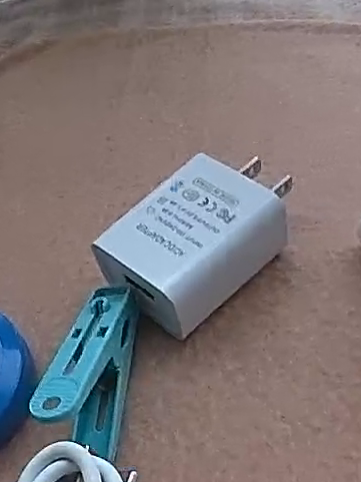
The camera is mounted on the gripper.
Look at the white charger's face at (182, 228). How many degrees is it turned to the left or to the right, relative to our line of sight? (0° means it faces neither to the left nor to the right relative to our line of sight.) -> 11° left
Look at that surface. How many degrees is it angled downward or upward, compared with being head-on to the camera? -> 41° up
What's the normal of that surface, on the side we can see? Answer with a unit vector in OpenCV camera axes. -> x=-0.15, y=-0.63, z=-0.76
